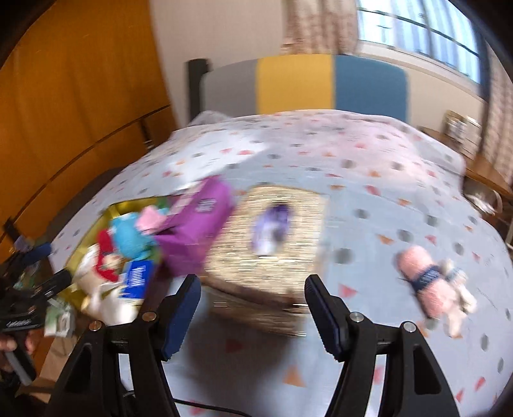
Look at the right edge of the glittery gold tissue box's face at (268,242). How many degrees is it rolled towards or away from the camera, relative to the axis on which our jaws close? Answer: 7 degrees towards
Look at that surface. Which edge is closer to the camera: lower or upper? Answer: Lower
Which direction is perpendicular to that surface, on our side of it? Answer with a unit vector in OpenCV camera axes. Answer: x=-0.10, y=-0.75, z=-0.65
